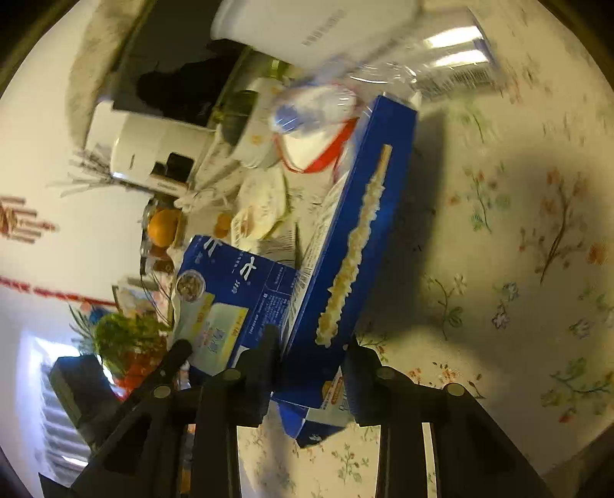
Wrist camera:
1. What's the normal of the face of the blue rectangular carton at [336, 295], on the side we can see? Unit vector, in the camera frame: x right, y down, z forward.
(0.00, -0.10, -1.00)
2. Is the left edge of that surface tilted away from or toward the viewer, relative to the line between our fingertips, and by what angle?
0 deg.
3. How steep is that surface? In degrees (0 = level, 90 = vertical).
56 deg.
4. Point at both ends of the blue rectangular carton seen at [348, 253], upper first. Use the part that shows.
[395, 99] and [289, 406]
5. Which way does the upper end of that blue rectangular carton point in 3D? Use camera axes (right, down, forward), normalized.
(0.34, -0.93, 0.10)
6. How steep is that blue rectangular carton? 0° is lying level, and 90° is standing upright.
8 deg.
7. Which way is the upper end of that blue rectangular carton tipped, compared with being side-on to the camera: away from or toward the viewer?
Away from the viewer.
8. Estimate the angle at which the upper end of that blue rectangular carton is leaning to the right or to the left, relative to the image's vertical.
19 deg to the right.
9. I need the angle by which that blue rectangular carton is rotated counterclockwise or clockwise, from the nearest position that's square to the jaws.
21 deg clockwise.
